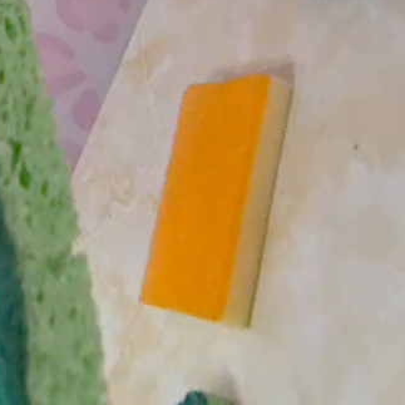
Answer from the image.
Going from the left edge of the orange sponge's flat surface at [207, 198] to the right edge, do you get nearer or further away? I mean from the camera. nearer
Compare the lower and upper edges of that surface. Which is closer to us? lower
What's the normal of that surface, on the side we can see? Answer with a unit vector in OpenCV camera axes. x=-0.76, y=-0.25, z=-0.59
